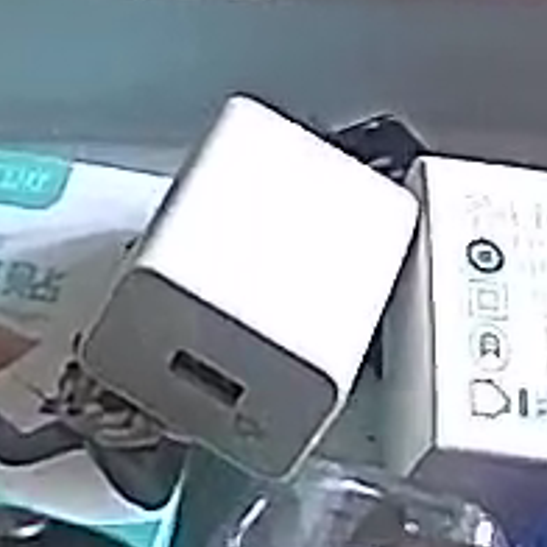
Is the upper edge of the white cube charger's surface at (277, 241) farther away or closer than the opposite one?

farther away

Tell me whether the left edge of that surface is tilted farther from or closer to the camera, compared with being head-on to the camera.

closer to the camera

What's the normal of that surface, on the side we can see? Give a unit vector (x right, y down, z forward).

x=0.43, y=-0.61, z=-0.66

